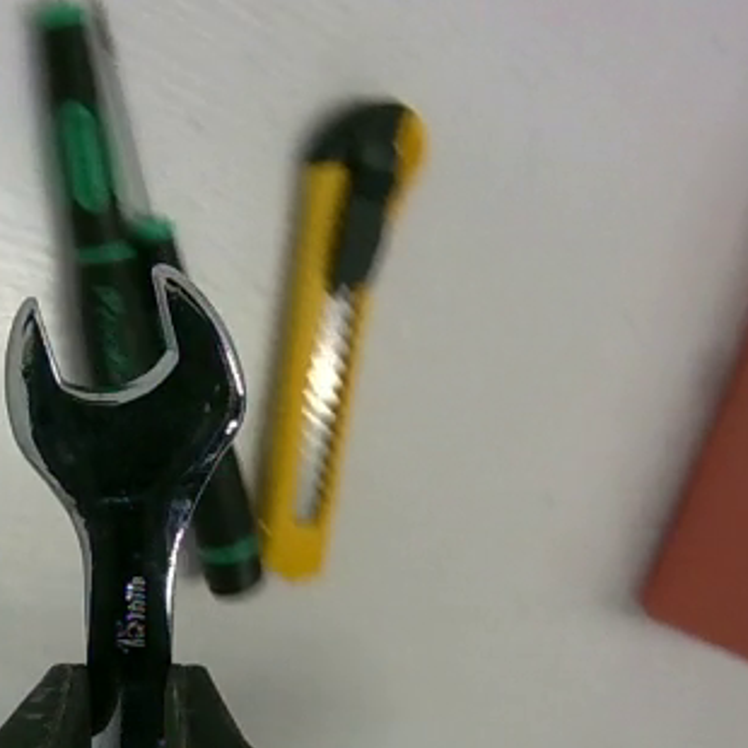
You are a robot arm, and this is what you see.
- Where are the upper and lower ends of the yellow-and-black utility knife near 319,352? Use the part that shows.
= 362,97 and 281,578
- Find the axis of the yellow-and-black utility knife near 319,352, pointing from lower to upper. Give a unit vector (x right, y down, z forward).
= (0.17, -0.98, -0.11)
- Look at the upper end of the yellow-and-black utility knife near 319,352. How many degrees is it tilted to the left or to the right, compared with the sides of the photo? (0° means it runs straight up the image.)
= right by 10 deg
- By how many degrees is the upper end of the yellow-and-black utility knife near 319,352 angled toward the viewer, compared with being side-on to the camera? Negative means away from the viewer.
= 6
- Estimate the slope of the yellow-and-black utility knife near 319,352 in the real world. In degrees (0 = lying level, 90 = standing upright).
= 3 deg
